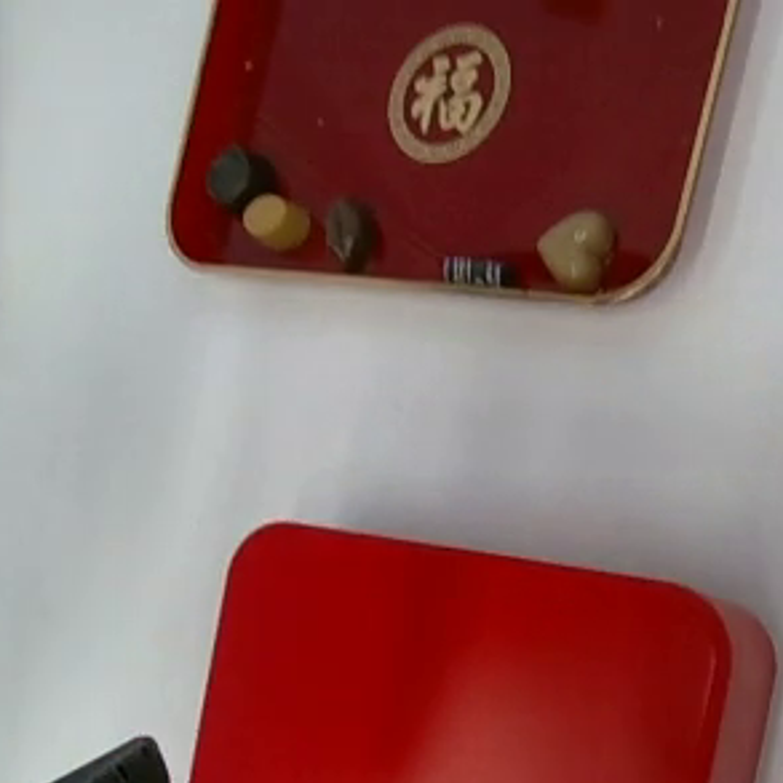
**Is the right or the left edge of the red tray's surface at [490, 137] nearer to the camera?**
the right edge

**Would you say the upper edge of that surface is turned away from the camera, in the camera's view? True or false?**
true

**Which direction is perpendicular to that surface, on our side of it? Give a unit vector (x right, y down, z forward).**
[-0.53, -0.27, -0.81]

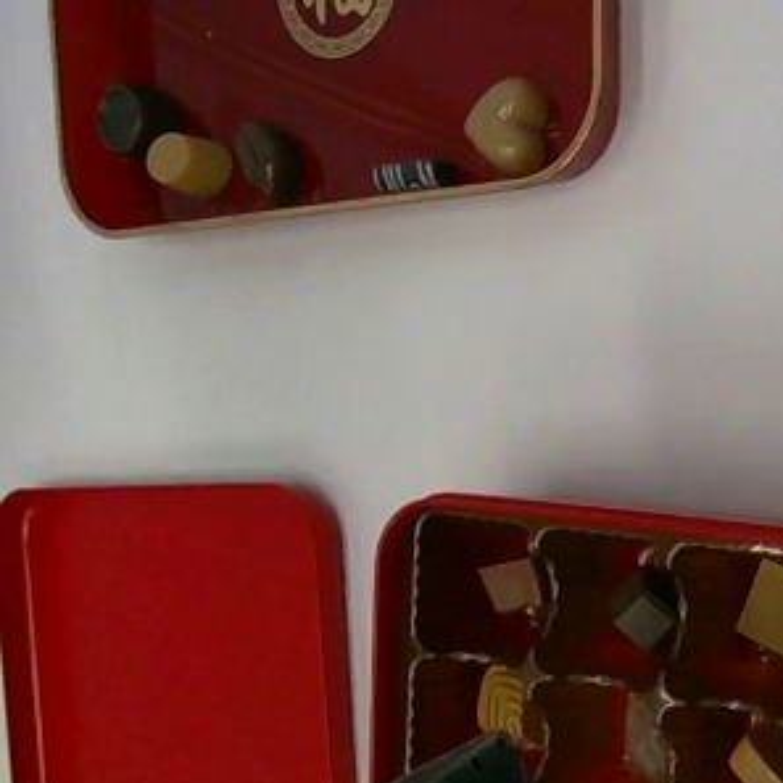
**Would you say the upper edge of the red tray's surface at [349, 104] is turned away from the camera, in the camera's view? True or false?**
true

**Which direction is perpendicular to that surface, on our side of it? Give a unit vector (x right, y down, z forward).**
[-0.70, -0.09, -0.71]

